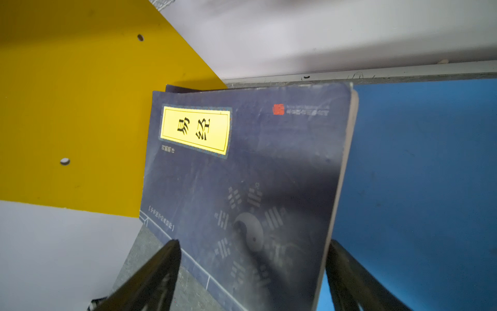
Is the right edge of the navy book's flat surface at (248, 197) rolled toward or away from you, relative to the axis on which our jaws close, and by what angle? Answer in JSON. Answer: {"direction": "toward", "degrees": 37}
